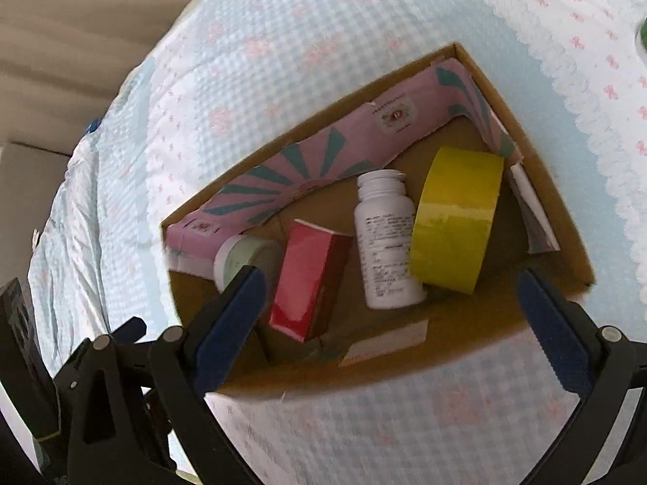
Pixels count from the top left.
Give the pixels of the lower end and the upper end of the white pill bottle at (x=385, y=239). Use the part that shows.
(x=392, y=309) and (x=378, y=170)

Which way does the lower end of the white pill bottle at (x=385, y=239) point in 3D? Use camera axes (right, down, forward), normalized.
x=0.05, y=0.99, z=-0.13

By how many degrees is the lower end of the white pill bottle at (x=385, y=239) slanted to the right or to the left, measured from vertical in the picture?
6° right

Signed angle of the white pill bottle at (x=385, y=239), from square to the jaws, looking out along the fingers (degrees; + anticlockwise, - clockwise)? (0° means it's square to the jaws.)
7

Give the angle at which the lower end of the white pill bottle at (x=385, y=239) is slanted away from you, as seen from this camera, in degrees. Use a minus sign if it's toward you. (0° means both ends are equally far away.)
-8

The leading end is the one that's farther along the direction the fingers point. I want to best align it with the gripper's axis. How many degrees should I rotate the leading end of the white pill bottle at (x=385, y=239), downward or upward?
turn it 57° down

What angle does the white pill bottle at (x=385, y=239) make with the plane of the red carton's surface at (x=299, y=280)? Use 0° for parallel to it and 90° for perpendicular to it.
5°

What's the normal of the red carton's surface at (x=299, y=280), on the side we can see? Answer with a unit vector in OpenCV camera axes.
x=-0.46, y=-0.01, z=-0.89

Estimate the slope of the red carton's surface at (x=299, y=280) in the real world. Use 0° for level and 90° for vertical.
3°

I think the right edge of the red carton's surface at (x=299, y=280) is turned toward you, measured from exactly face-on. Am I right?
yes

